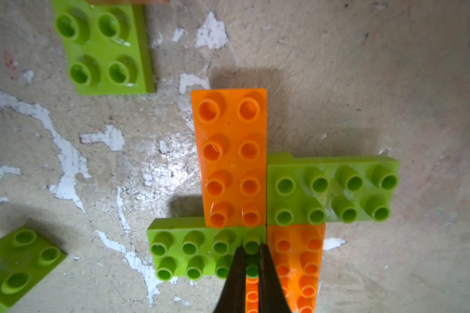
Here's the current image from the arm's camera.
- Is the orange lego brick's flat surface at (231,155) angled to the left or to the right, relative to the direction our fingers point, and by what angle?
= 3° right.
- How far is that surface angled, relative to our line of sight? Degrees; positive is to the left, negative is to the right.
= 3
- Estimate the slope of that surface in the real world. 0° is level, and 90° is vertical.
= 2°.
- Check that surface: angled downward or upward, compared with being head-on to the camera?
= Down.
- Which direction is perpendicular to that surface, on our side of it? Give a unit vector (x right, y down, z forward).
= (-0.03, 0.32, -0.95)
